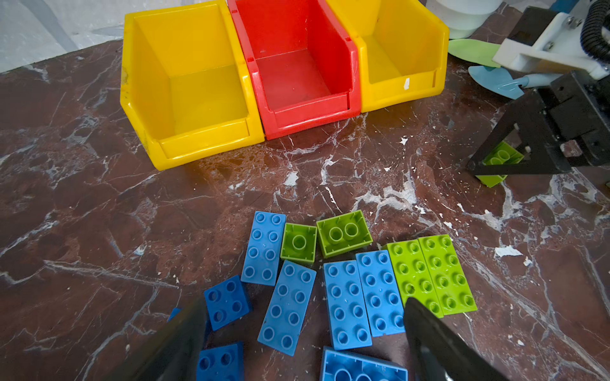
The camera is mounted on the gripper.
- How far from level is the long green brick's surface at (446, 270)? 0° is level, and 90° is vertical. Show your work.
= Normal (right, down, forward): [0.00, -0.44, -0.90]
Up: [0.02, -0.43, -0.90]
Result: 2 deg
